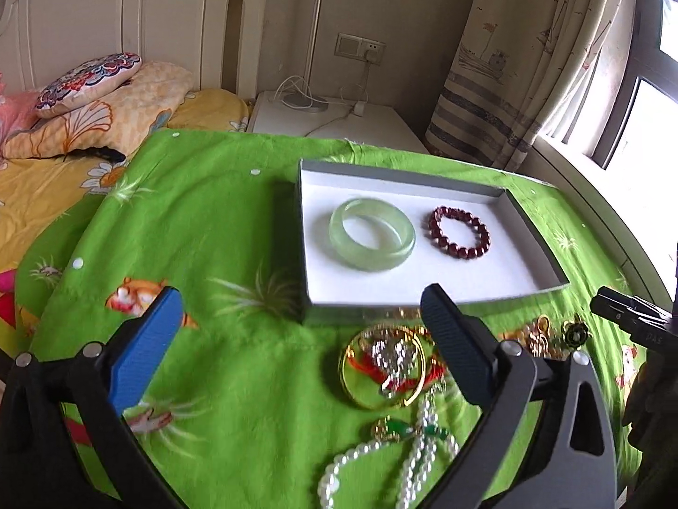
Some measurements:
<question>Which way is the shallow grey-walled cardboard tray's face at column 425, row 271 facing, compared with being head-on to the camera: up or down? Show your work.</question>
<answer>Normal (right, down, forward): [0.24, -0.63, -0.74]
Result: up</answer>
